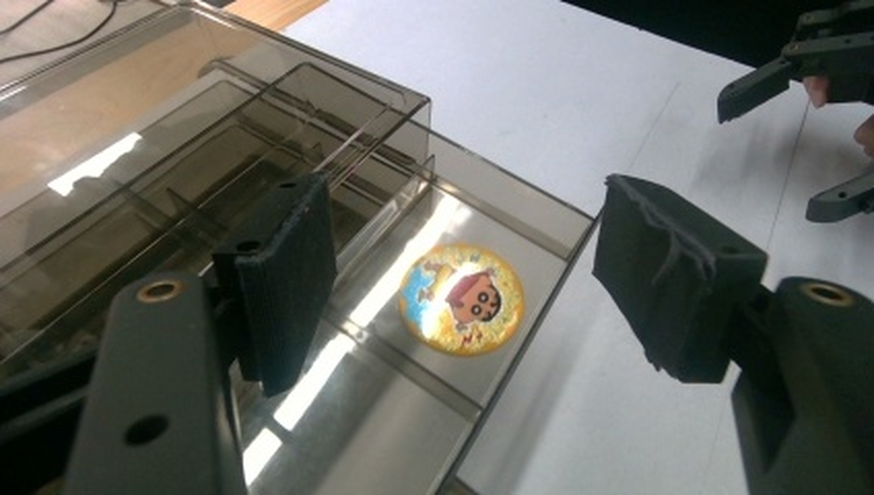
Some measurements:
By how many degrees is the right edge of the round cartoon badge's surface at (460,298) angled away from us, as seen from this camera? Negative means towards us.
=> 5
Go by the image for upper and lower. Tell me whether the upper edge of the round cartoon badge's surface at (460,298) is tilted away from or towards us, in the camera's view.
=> Away.
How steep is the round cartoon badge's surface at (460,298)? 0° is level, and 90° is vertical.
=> 2 degrees.
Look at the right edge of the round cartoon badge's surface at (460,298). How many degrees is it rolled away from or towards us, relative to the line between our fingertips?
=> 2 degrees away.
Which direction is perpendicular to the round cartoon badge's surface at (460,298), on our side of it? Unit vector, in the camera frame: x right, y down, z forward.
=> x=0.04, y=-0.59, z=-0.81
